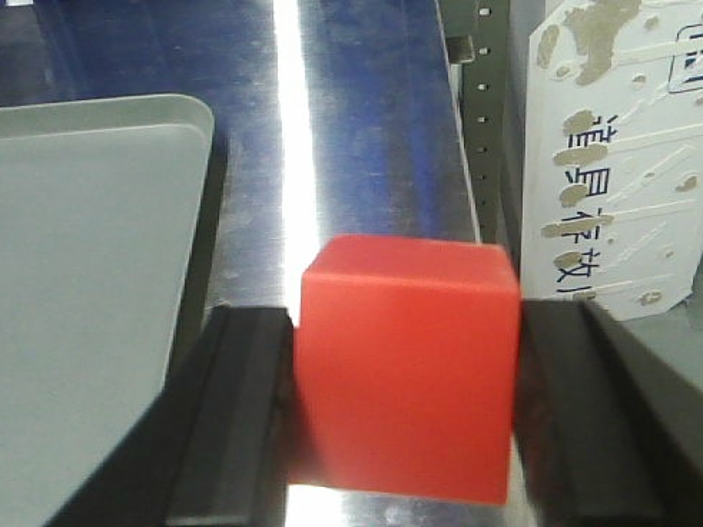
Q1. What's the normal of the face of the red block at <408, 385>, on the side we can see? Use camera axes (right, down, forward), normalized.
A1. x=-0.14, y=0.26, z=-0.96

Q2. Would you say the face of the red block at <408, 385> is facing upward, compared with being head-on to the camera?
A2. No.

